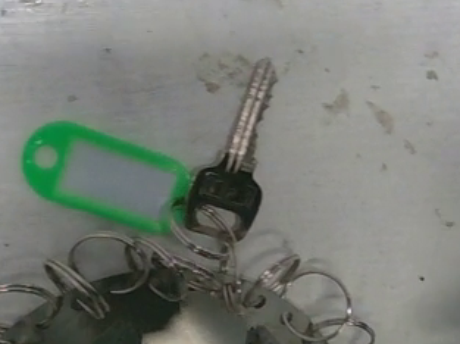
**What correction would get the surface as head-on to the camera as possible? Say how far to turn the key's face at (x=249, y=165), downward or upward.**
turn it 7 degrees up

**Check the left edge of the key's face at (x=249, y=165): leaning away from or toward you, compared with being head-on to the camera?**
toward

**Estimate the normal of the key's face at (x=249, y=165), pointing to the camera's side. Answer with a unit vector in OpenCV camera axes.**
(0.34, 0.12, -0.93)

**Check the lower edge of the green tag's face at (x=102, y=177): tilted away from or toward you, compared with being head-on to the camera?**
away

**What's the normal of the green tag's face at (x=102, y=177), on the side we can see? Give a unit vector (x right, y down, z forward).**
(0.30, 0.16, -0.94)

